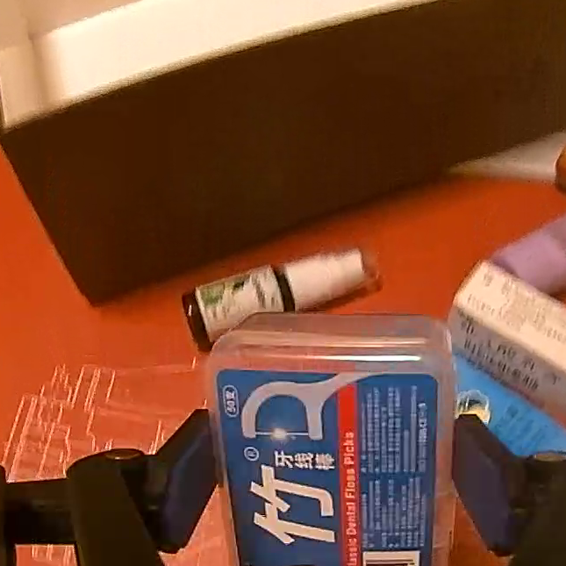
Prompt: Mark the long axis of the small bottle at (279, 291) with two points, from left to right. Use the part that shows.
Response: (184, 314) and (375, 267)

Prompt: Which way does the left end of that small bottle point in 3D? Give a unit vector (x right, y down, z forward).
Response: [-0.94, 0.23, -0.24]

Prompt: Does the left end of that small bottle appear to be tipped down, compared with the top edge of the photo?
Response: yes

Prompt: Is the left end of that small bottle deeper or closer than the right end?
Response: closer

